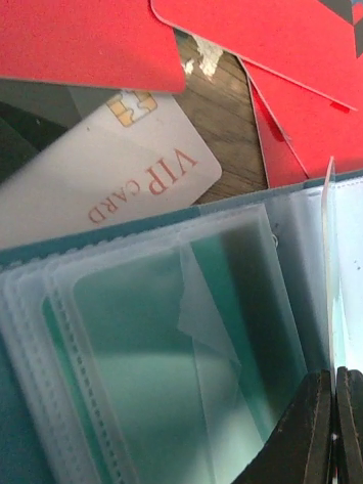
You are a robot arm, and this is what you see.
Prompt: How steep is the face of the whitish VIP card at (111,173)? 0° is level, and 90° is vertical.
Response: 1°.

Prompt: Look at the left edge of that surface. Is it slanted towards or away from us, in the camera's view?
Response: Towards us.

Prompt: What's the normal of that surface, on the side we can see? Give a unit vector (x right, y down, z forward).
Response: [0.51, -0.07, -0.86]

